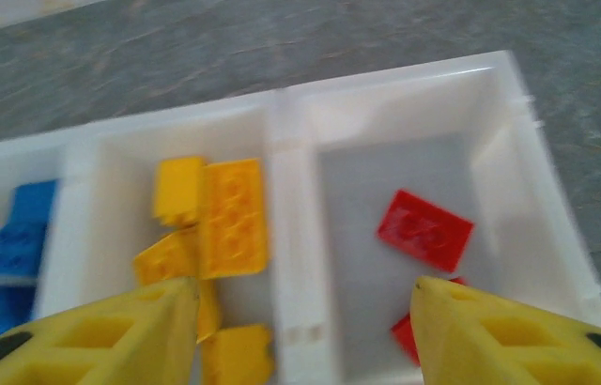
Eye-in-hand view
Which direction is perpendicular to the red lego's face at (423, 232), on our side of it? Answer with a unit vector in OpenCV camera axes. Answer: (-0.35, -0.14, -0.93)
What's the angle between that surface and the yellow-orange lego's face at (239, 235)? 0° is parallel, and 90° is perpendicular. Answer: 11 deg
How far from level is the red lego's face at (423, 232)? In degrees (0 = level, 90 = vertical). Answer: 13 deg
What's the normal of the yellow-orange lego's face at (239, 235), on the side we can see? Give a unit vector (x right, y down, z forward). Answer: (-0.21, -0.27, -0.94)
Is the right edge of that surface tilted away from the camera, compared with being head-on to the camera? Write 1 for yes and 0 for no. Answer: 0
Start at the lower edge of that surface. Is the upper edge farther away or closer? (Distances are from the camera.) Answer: farther away
